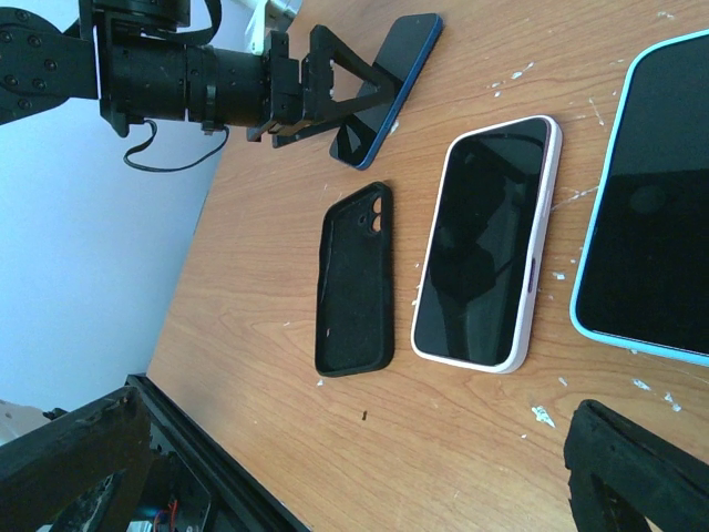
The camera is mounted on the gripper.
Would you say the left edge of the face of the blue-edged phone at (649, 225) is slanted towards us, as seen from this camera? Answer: No
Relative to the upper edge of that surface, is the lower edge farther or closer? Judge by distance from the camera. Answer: Closer
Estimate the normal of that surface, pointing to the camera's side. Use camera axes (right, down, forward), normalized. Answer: [-0.74, -0.29, -0.60]
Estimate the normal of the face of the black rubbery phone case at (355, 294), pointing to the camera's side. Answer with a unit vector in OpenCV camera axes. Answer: [-0.75, -0.29, -0.60]
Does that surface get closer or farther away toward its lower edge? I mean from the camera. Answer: Closer
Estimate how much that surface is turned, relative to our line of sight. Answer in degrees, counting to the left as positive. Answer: 51
